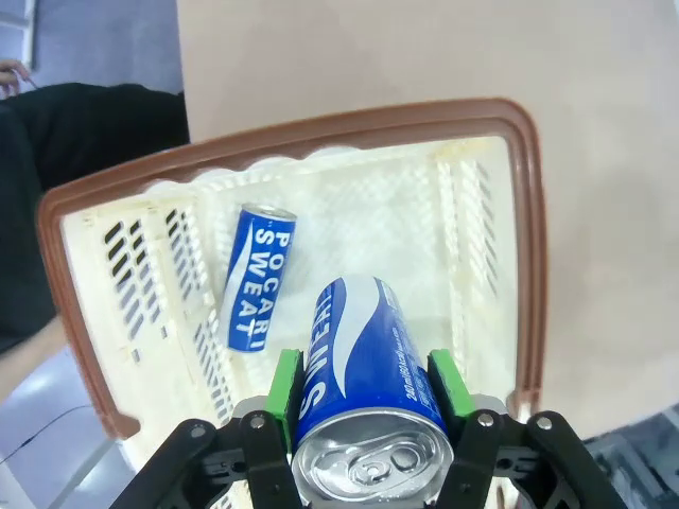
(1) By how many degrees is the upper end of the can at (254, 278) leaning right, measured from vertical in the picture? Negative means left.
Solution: 13
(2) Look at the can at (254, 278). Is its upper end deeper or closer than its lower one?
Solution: Closer.
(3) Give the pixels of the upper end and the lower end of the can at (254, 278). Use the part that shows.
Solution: (271, 206) and (239, 351)
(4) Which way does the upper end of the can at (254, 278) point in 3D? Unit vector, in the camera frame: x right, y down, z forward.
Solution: (0.26, -0.95, -0.16)
